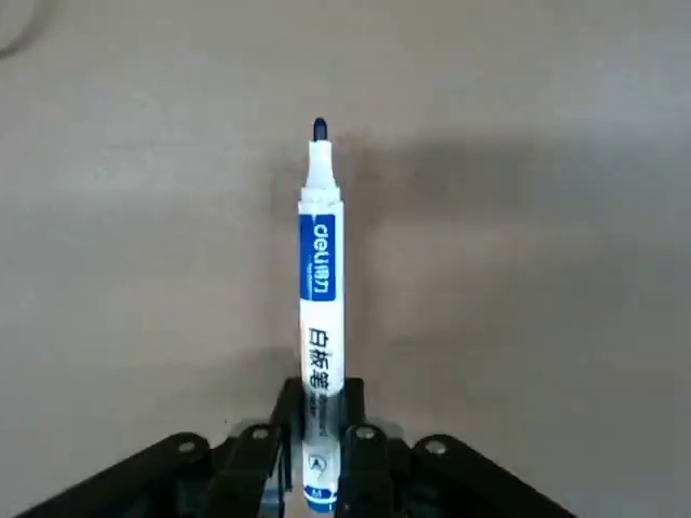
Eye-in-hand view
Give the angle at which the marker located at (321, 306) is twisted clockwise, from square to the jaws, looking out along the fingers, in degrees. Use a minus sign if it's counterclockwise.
1
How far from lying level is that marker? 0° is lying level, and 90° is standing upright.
5°
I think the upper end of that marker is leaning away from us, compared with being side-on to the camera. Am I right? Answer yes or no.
no
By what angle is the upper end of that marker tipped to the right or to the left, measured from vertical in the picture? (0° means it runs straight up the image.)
0°
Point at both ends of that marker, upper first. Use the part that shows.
(320, 118) and (322, 512)
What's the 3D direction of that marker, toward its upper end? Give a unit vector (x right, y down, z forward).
x=0.00, y=-0.99, z=-0.12
